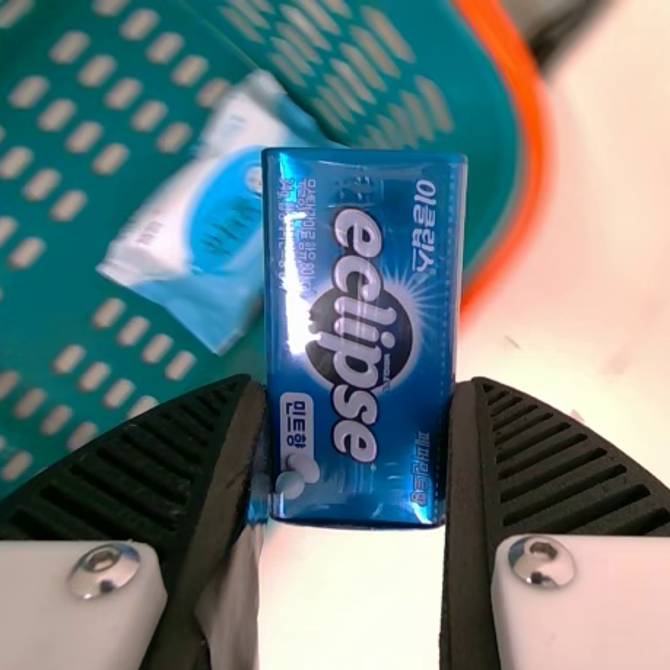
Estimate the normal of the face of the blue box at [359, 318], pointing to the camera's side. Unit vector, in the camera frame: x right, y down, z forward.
x=-0.11, y=0.17, z=-0.98
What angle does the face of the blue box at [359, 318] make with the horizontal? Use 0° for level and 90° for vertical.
16 degrees.
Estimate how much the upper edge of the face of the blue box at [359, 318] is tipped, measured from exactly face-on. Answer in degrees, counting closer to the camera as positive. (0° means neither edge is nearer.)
8
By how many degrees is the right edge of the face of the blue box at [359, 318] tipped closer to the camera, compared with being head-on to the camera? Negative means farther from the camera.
4
